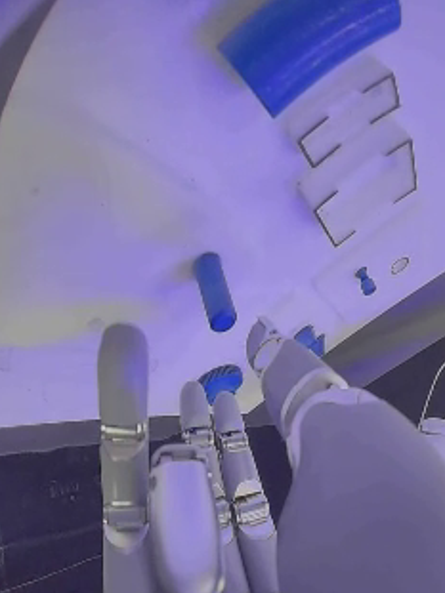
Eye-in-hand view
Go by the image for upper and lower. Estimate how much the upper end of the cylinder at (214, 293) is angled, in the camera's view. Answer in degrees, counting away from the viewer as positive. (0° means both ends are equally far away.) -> 39
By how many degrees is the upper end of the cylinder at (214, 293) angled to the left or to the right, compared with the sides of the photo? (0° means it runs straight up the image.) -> To the left by 17 degrees
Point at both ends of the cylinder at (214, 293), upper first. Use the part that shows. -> (203, 254) and (226, 330)
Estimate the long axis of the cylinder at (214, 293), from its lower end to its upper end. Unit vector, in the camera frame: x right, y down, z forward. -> x=-0.29, y=-0.74, z=0.61
